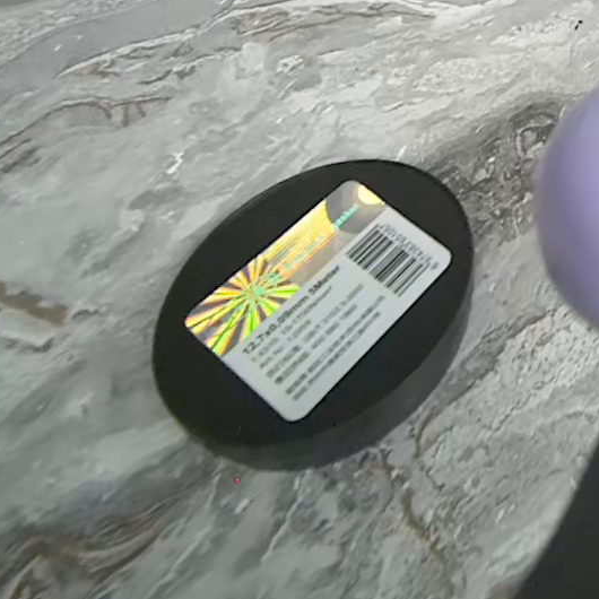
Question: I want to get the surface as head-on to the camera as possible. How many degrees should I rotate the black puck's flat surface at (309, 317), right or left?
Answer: Turn it right by 15 deg.

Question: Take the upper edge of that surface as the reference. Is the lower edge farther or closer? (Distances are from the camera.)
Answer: Closer.

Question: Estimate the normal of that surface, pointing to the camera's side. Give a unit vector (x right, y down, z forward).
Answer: x=-0.24, y=-0.50, z=-0.83

